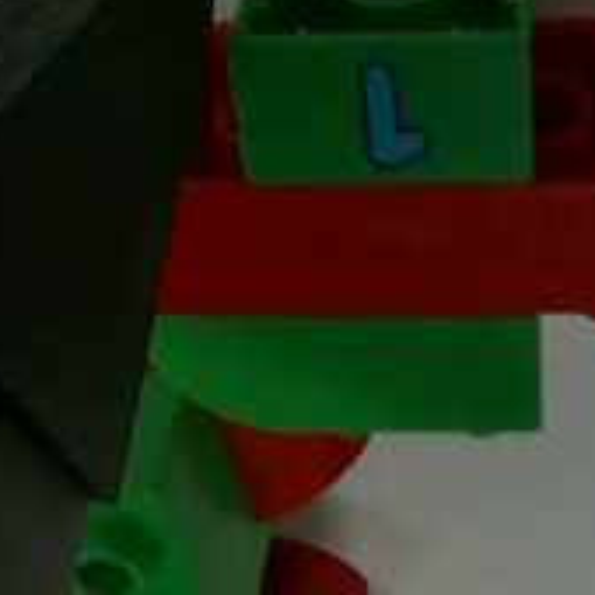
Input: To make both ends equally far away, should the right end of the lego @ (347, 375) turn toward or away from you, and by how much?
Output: Turn it away from me by 7 deg.
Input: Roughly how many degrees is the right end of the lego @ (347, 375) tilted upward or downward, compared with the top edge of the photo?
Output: Down by 1 deg.
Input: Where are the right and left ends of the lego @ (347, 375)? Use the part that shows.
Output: (541, 379) and (150, 370)
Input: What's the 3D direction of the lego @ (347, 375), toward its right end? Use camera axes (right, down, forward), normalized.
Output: x=0.99, y=0.04, z=-0.15
